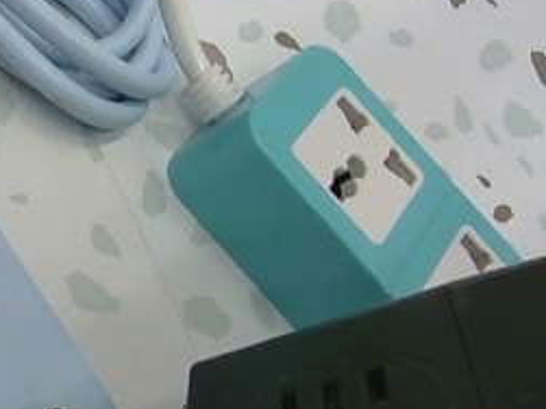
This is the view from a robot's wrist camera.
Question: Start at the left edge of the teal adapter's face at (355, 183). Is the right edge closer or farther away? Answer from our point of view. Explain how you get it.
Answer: Normal (right, down, forward): (0.67, -0.38, -0.64)
Result: farther away

